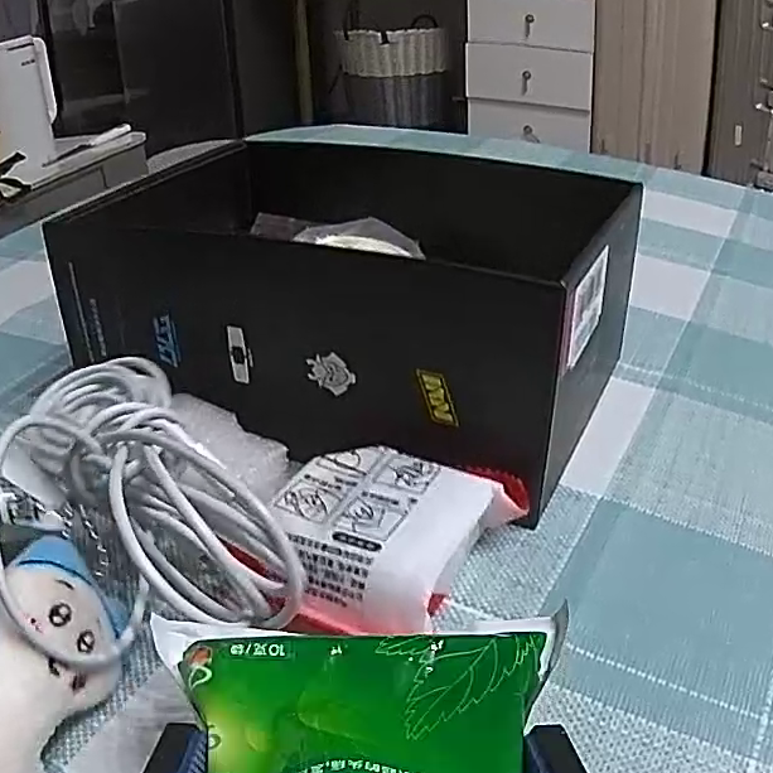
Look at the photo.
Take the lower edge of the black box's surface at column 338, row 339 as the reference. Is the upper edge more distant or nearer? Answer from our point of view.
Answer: nearer
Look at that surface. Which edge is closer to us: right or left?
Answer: right
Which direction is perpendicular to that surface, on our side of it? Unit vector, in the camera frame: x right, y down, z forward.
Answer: x=-0.43, y=0.45, z=-0.78
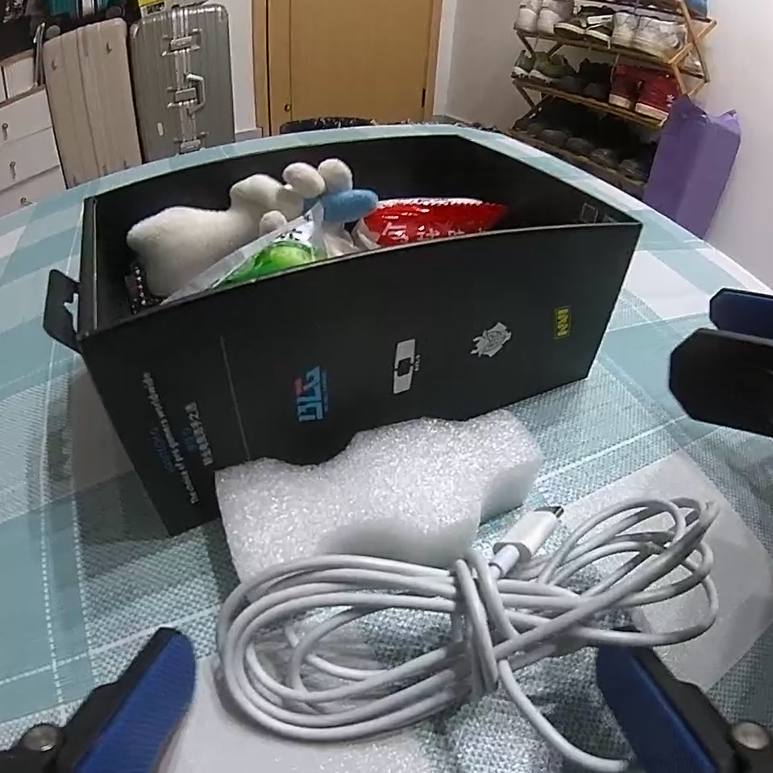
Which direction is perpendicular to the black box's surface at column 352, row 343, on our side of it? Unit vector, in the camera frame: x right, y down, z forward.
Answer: x=0.49, y=0.58, z=-0.65
